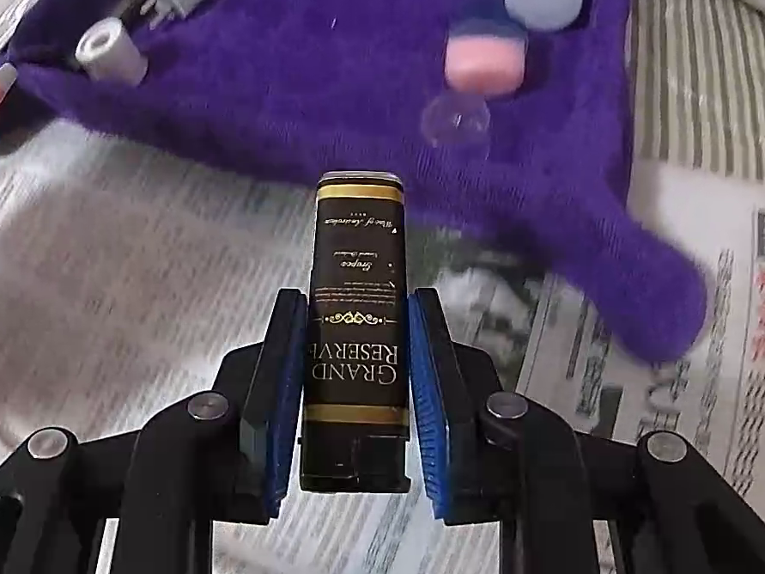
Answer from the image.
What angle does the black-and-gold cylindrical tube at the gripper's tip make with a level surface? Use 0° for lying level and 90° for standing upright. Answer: 5 degrees
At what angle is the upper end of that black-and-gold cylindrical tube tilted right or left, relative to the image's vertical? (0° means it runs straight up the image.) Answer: 0 degrees
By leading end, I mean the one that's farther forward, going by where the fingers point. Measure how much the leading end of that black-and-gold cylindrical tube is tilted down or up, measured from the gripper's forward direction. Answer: up by 47 degrees
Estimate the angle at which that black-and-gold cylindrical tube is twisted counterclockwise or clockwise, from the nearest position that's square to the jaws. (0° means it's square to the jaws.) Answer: 0 degrees
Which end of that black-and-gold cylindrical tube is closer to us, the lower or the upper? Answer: the lower end
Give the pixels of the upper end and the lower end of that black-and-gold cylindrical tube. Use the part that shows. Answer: (358, 171) and (358, 493)
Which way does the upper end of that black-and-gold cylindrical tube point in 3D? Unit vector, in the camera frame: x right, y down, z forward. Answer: [-0.02, -0.96, 0.28]
